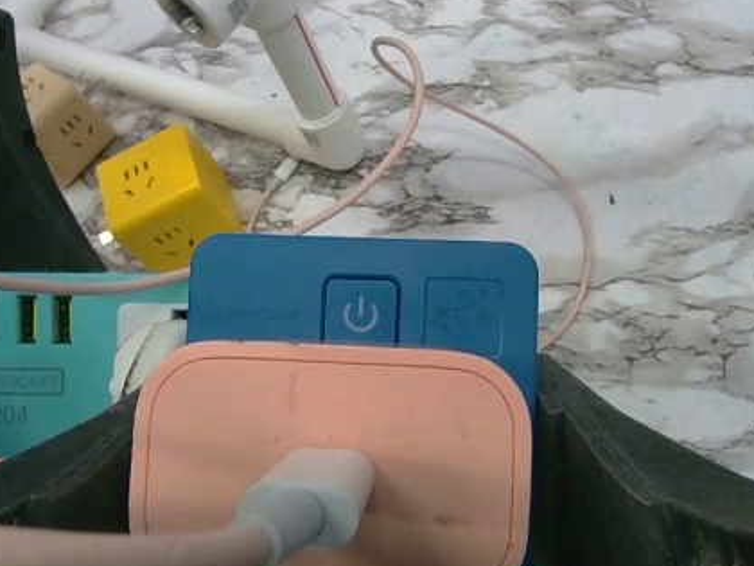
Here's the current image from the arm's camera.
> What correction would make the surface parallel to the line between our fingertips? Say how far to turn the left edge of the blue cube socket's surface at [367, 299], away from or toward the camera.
0°.
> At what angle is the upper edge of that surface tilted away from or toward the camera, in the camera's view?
5° away.
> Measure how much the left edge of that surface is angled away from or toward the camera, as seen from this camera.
3° away.
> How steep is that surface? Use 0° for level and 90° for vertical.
27°.
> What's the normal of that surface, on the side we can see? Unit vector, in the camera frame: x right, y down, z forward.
(-0.03, -0.11, -0.99)
